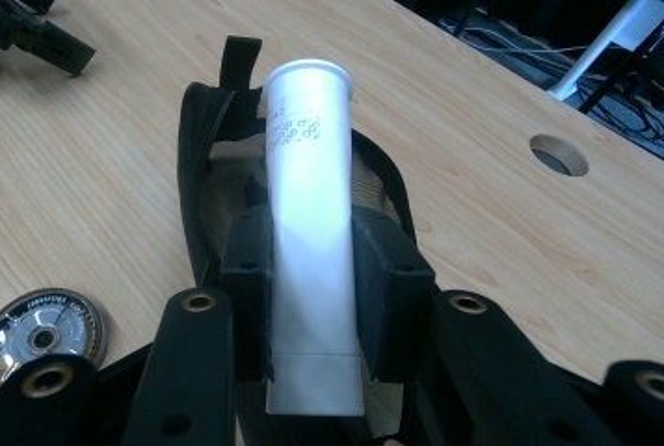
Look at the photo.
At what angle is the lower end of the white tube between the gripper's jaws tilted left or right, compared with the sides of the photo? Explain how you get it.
Ends: lower 315,414; upper 307,59
Result: right by 1 deg
